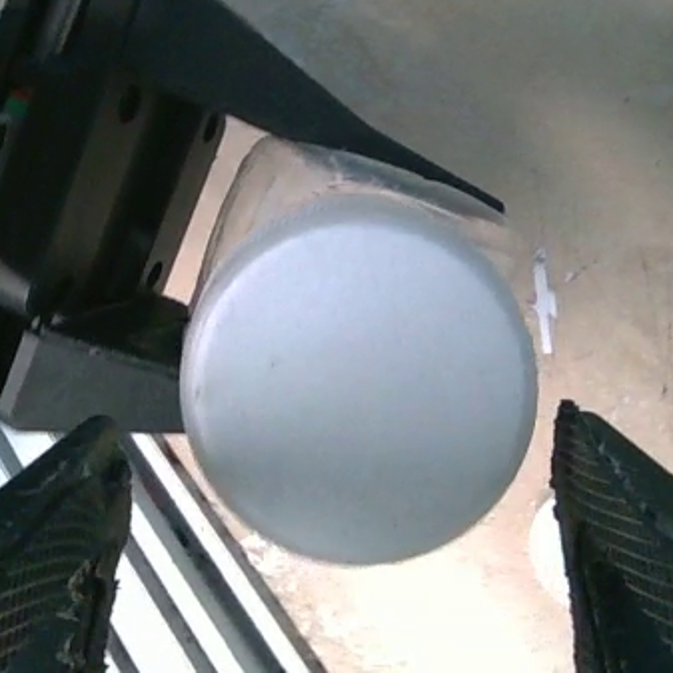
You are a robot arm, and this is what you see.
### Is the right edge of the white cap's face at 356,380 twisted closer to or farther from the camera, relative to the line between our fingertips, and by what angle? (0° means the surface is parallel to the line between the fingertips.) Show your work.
Normal (right, down, forward): (0.02, 0.24, -0.97)
Line between the fingertips: (1.00, -0.01, -0.01)
Result: 2 degrees farther from the camera

